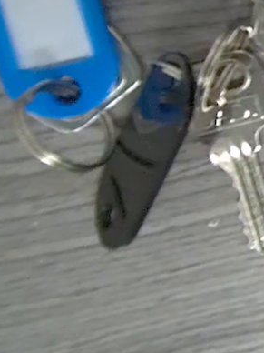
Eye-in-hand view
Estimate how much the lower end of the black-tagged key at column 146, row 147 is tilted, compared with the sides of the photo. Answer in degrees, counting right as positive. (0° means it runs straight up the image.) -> -23
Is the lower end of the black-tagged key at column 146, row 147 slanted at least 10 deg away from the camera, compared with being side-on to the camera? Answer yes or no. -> Yes.
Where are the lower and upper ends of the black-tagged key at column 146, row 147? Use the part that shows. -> column 104, row 248 and column 185, row 55
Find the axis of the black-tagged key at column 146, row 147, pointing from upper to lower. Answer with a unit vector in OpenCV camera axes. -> x=-0.25, y=0.79, z=0.56
